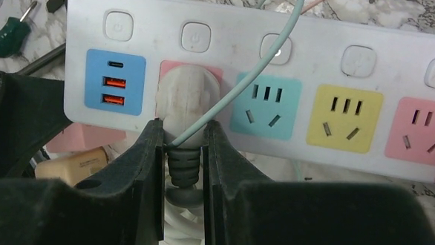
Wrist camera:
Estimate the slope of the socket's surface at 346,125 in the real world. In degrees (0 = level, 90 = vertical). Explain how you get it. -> Normal (right, down, forward): [-0.04, 0.30, -0.95]
Up: [-0.40, 0.13, -0.91]
Result: 23 deg
